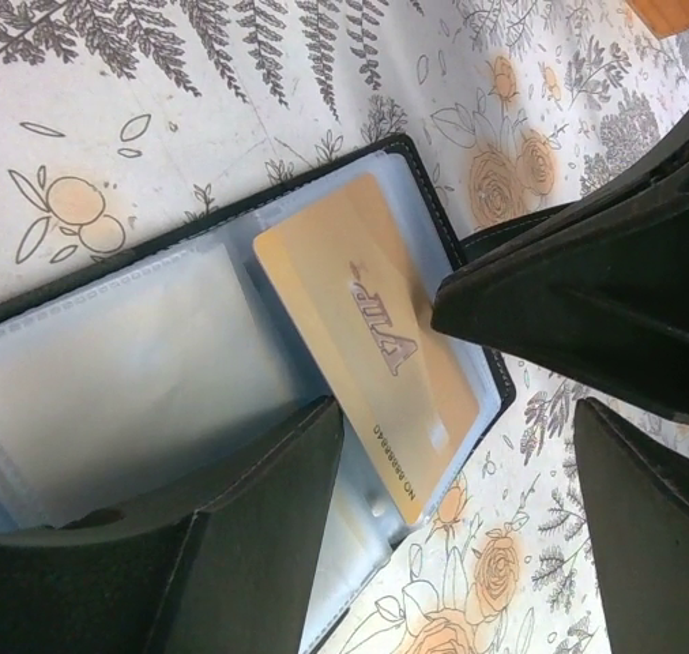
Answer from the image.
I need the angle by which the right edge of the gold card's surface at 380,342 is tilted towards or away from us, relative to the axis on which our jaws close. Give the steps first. Normal (right, down, forward): (0.70, -0.17, -0.70)
Line between the fingertips: (0.98, 0.00, -0.20)
Result: 55° away from us
